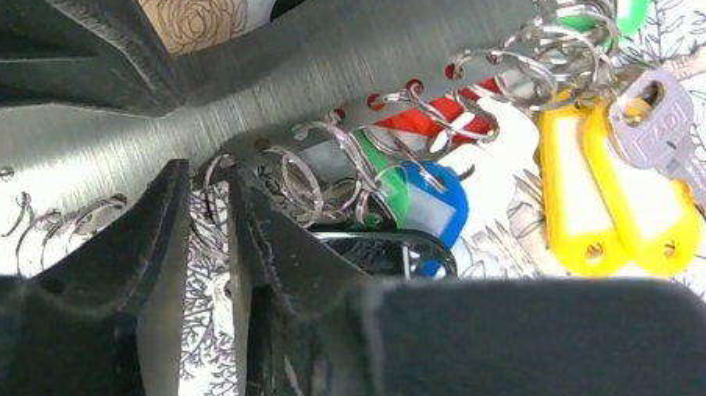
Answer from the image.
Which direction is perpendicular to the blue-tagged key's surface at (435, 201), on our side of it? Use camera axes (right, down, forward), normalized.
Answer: [0.20, 0.06, -0.98]
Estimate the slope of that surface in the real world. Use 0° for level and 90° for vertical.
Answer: 9 deg
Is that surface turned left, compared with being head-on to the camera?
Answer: no
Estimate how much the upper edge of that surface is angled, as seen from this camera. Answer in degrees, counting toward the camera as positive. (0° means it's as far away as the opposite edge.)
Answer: 3
